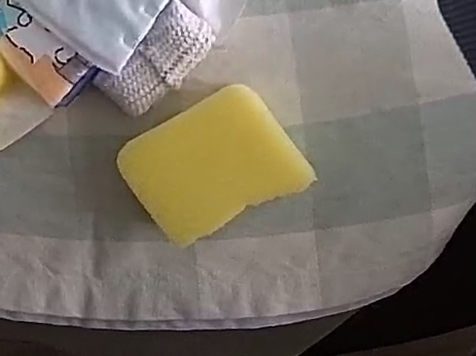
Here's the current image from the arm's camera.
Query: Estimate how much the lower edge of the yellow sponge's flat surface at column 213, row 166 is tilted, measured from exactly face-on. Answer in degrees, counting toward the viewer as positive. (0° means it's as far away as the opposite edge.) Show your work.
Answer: Normal (right, down, forward): (-0.01, 0.14, -0.99)
Result: -7
